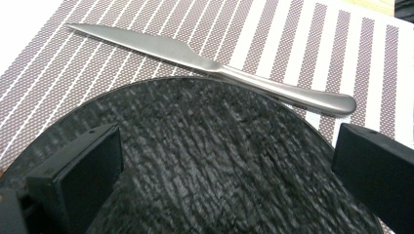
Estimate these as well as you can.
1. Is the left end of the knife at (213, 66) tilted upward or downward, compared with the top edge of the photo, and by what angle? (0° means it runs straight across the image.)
19° upward
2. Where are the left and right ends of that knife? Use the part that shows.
(67, 16) and (352, 115)
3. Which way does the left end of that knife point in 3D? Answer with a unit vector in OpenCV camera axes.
x=-0.94, y=-0.34, z=0.06
